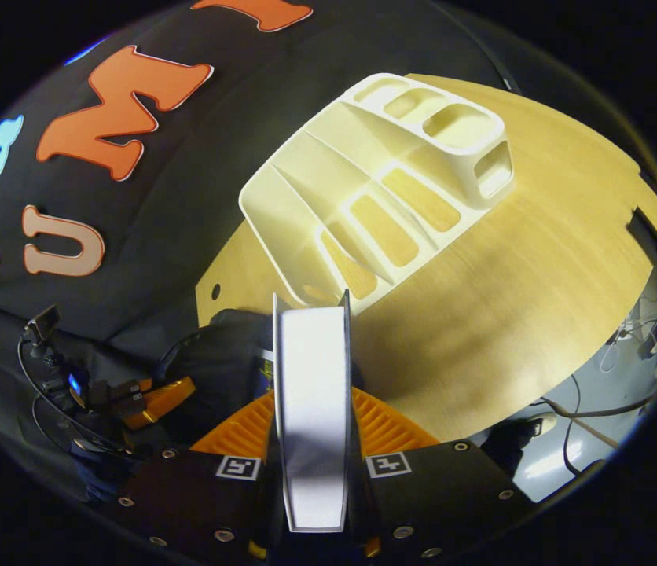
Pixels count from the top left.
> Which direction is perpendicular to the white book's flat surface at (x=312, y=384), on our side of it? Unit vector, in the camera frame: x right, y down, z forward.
[-0.03, -0.33, -0.94]
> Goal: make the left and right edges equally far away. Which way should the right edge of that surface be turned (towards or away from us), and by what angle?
turn it 5 deg away from us
